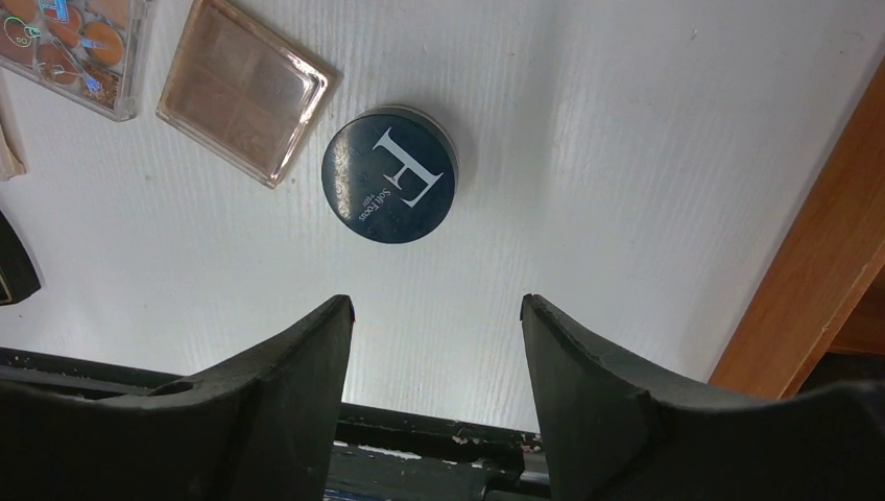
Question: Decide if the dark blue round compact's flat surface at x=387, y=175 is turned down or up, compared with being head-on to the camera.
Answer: Down.

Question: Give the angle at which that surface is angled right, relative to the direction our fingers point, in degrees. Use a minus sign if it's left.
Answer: -7

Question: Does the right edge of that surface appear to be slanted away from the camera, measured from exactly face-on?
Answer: No.

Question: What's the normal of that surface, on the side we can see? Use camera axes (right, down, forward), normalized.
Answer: [-0.10, 0.44, -0.89]

